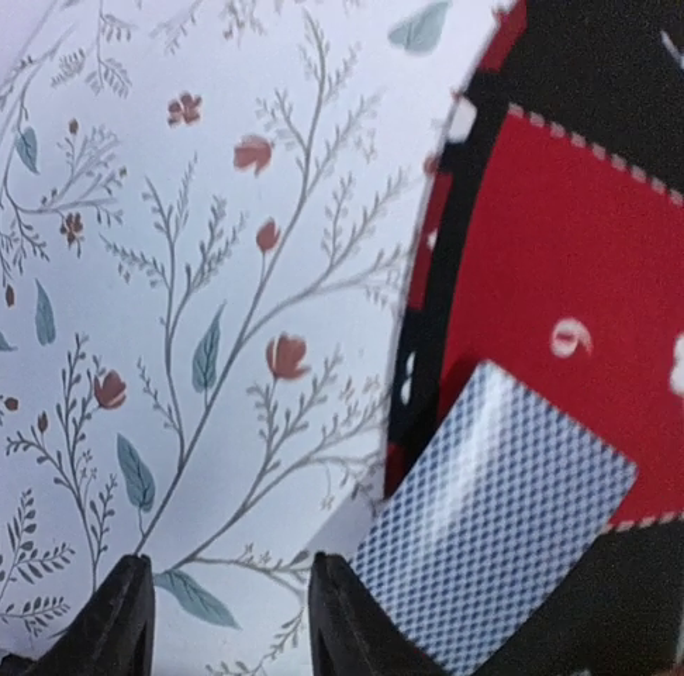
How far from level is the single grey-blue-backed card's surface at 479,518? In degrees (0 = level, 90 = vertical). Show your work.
Normal (right, down, forward): (-0.22, -0.05, -0.97)
Up: (-0.21, -0.06, -0.98)
Result: 1°
